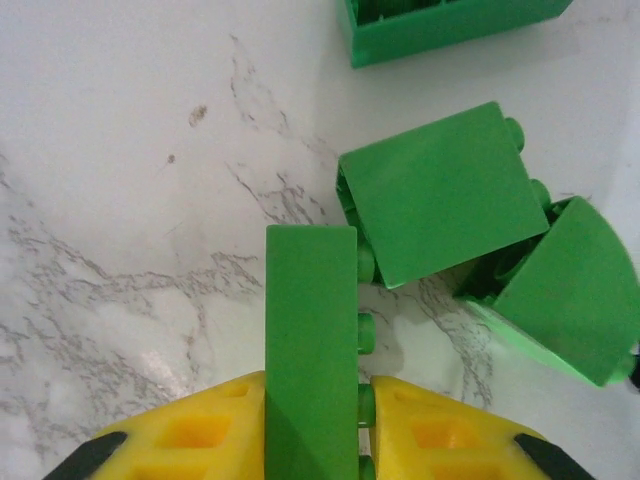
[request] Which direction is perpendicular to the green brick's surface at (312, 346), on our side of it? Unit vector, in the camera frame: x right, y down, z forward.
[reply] x=0.04, y=-0.12, z=-0.99
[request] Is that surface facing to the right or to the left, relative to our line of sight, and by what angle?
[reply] right by 2°
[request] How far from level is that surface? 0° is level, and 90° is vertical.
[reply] 5°
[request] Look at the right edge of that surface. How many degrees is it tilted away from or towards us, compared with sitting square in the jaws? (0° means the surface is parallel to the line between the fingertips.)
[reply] away by 3°
